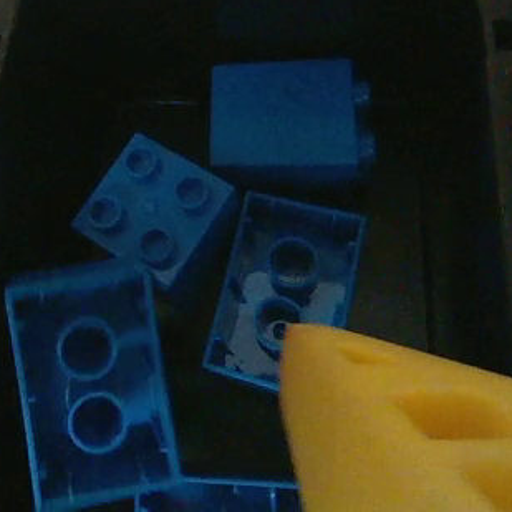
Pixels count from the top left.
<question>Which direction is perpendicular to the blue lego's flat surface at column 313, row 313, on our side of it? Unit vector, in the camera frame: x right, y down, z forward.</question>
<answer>(-0.08, -0.23, -0.97)</answer>
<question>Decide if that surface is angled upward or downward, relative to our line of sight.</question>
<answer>upward</answer>
